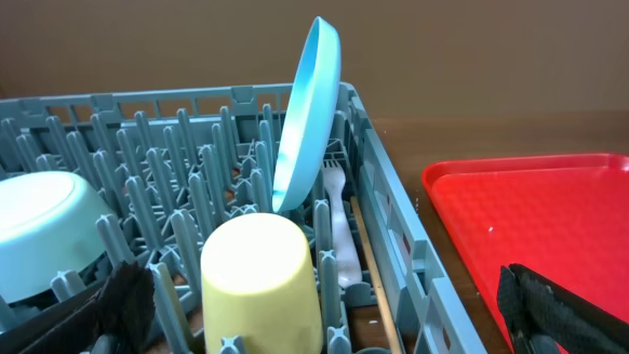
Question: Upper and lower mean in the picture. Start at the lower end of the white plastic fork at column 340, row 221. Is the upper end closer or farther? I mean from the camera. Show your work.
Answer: Ends: upper column 330, row 159; lower column 351, row 287
Axis, lower to upper (right, down, forward): (-0.07, -0.68, 0.73)
Result: farther

